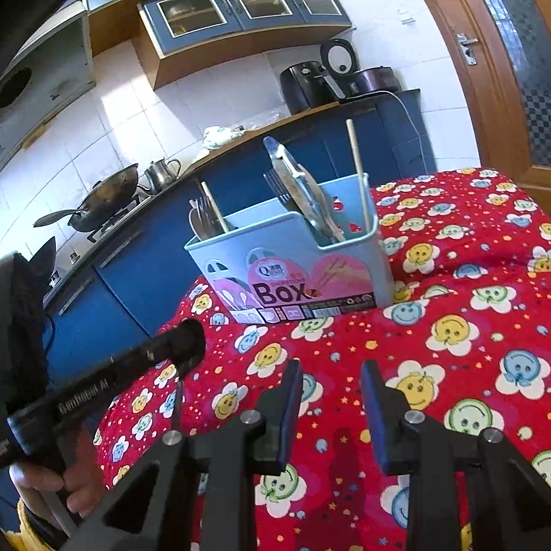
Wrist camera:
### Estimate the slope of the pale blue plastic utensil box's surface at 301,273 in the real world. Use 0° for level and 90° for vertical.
89°

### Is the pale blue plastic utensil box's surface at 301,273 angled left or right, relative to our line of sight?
Left

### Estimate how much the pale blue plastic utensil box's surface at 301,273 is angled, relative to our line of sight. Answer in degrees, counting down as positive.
37

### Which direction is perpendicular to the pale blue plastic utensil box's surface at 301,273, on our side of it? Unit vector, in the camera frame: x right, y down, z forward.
(-0.30, 0.59, -0.75)

